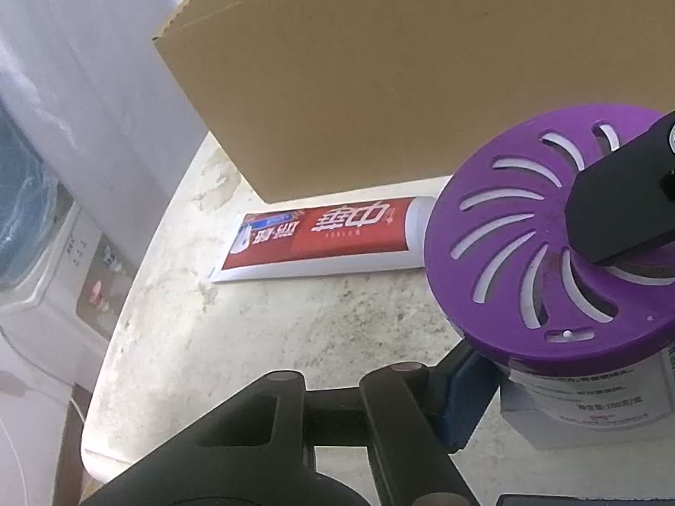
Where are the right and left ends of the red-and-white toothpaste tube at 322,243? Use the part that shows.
439,227 and 206,259
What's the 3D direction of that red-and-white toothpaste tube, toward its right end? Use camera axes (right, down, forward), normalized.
(0.76, -0.10, -0.64)
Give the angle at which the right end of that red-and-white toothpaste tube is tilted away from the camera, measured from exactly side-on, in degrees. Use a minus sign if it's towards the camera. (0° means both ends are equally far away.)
-43
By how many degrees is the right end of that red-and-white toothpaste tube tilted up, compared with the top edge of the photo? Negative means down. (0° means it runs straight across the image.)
8
